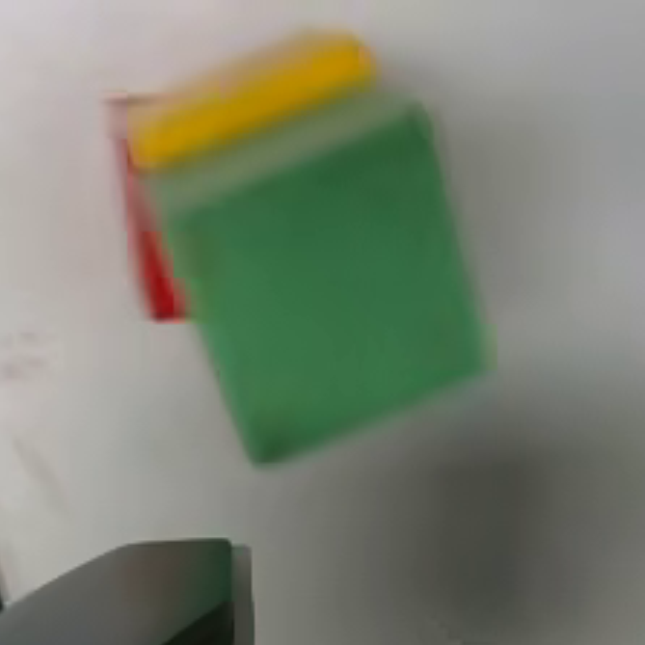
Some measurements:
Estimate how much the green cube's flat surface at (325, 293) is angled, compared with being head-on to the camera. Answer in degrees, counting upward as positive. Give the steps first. Normal (right, down, forward): [0.18, 0.15, -0.97]
Result: -7
